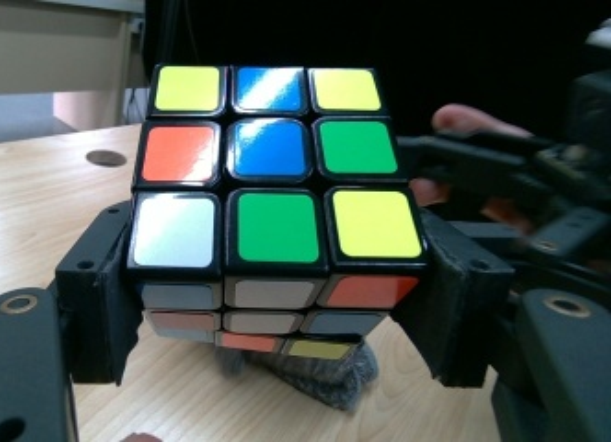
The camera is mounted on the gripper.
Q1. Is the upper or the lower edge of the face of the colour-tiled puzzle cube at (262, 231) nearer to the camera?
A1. the lower edge

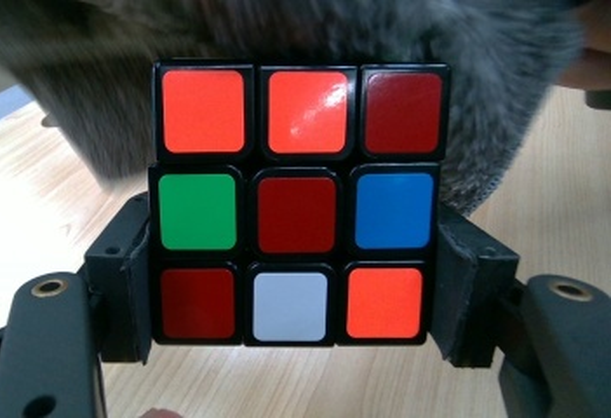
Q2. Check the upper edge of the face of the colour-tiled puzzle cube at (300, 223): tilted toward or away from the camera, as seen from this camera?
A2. toward the camera

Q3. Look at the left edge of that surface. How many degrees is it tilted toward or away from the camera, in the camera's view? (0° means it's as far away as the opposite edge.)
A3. 7° toward the camera

